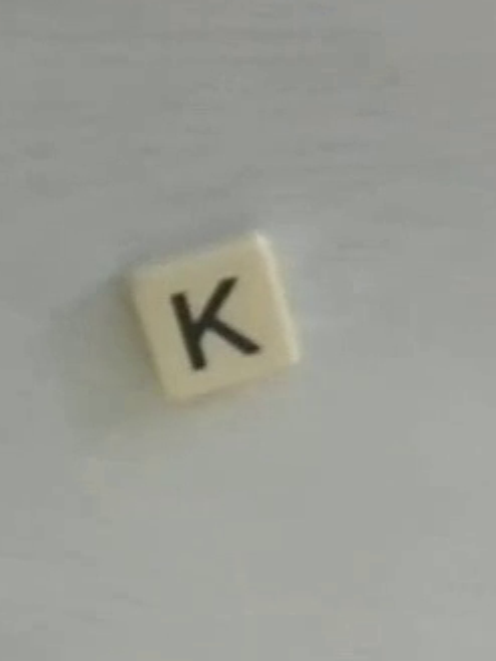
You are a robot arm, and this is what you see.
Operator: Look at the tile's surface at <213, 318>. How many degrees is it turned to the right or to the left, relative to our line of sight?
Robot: 10° right.
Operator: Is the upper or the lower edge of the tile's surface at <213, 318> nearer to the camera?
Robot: Upper.
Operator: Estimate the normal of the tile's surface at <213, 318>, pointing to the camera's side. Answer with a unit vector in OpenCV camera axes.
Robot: [0.18, 0.38, -0.91]
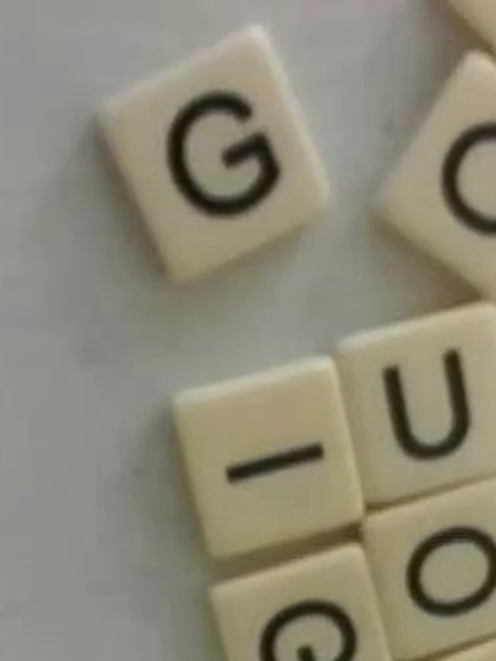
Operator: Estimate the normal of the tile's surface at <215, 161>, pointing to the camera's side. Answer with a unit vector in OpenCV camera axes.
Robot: [0.19, 0.14, -0.97]
